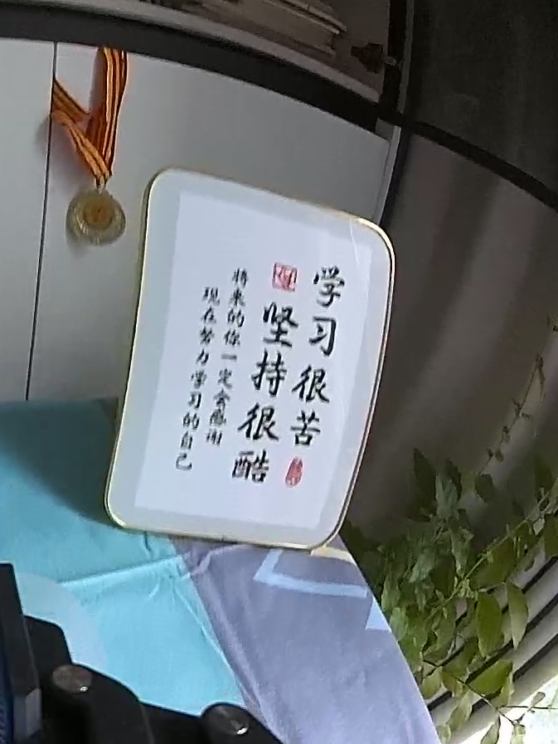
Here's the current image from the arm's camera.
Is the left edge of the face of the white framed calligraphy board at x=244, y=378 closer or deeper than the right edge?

closer

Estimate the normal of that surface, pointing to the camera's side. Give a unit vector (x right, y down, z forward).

[0.42, 0.14, -0.89]

